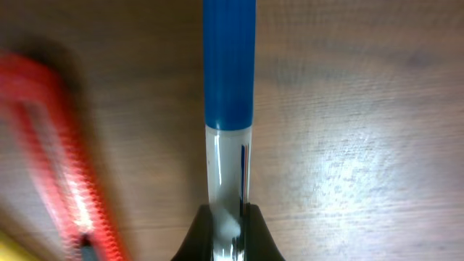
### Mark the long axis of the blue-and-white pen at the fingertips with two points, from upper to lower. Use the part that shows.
(231, 0) and (227, 260)

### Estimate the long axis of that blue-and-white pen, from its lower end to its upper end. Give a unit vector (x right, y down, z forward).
[0.01, -0.96, -0.27]

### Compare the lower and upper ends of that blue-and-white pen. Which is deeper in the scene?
The lower end.

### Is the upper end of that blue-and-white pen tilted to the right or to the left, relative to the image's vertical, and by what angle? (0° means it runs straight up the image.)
1 deg to the right.

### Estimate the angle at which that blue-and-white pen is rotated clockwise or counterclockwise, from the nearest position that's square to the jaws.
0 deg.

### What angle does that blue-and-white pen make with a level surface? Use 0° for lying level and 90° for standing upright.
8 deg.

